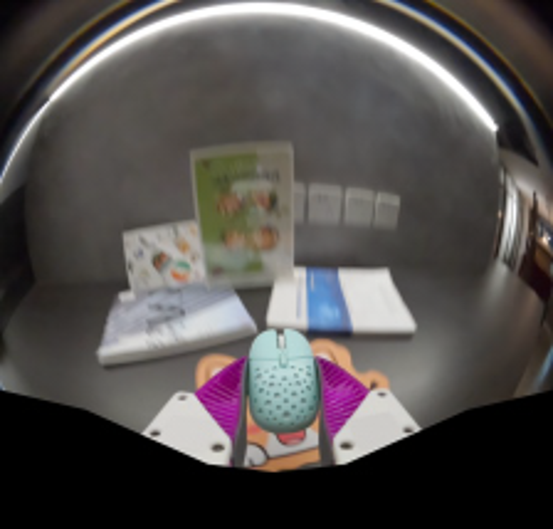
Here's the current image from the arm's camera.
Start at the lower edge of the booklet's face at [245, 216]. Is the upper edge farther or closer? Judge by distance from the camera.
Closer
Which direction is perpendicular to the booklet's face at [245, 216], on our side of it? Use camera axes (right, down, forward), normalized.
(0.13, 0.40, -0.91)
